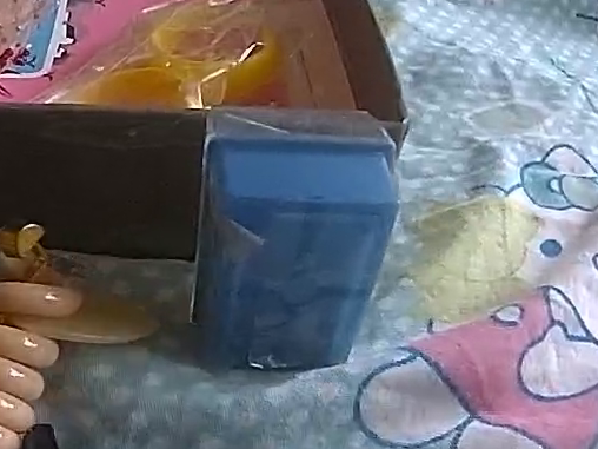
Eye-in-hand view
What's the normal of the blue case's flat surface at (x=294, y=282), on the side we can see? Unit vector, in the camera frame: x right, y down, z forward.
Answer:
x=0.18, y=0.65, z=-0.74
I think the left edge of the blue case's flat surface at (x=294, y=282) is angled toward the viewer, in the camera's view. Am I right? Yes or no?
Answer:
Yes
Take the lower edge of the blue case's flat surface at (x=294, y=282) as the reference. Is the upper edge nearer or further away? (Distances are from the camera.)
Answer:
Nearer
